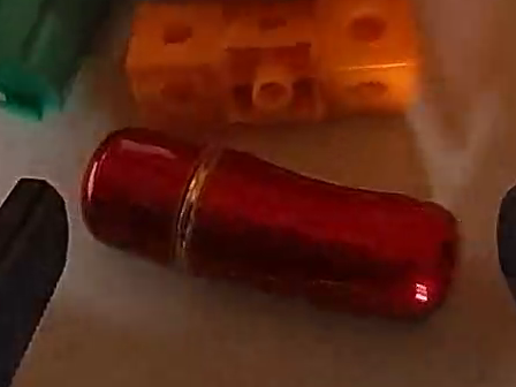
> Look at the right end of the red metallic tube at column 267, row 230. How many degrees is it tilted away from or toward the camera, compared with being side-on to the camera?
7 degrees toward the camera
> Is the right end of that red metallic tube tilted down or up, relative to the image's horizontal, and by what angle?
16 degrees down
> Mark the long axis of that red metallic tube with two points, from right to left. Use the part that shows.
column 452, row 277 and column 84, row 172
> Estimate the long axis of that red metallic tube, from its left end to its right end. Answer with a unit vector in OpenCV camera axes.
(0.95, 0.27, -0.15)
